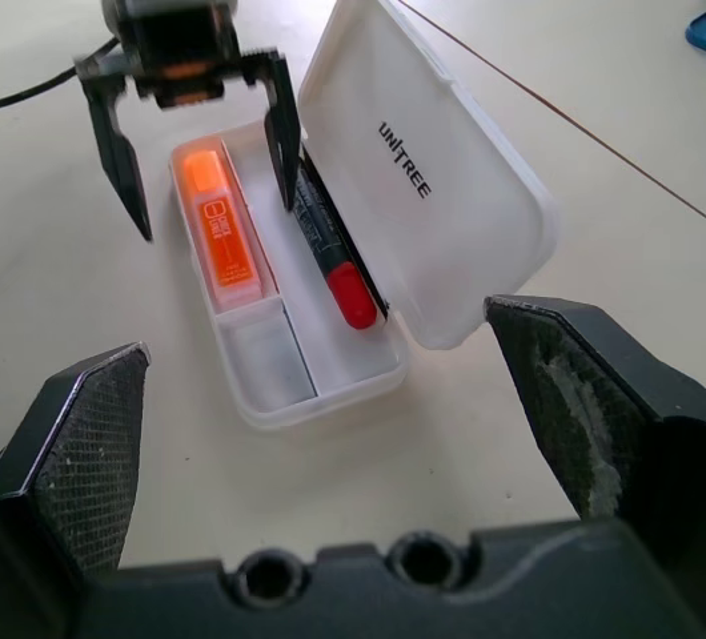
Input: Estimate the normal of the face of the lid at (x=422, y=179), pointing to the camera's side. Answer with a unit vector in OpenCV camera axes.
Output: (-0.78, 0.00, -0.63)
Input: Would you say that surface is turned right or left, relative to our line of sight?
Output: left
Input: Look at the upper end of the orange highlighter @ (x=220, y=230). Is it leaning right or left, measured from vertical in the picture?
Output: left
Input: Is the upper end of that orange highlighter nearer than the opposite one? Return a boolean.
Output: false
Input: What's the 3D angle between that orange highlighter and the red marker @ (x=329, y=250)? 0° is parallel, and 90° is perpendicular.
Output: 4°
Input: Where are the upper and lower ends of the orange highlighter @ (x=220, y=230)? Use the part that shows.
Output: (x=200, y=150) and (x=240, y=307)
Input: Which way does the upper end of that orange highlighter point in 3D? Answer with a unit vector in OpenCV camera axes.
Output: (-0.31, -0.85, 0.43)
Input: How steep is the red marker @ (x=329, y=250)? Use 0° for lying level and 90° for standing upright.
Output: 2°
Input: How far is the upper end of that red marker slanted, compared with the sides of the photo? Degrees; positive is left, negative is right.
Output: 25
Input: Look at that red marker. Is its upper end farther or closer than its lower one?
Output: farther
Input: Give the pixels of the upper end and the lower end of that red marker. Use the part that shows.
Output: (x=292, y=170) and (x=366, y=328)
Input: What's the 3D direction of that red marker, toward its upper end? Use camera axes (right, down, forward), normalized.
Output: (-0.37, -0.84, 0.40)
